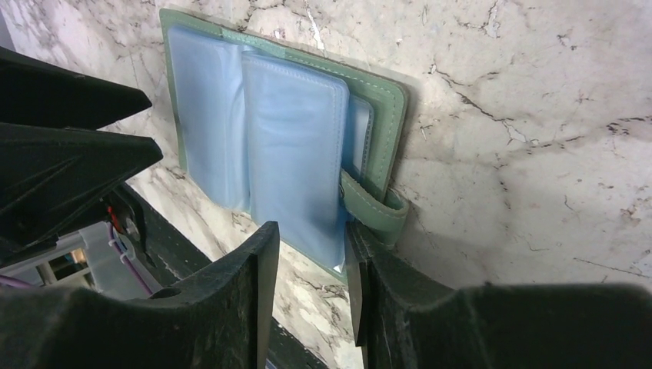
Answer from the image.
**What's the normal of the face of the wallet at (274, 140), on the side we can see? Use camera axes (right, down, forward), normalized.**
(-0.66, 0.34, -0.67)

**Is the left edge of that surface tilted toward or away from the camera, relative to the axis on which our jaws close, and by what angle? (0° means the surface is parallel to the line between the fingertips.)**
42 deg away from the camera

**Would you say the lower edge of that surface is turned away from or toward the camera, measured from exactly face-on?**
away from the camera

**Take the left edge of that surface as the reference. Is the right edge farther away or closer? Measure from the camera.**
closer

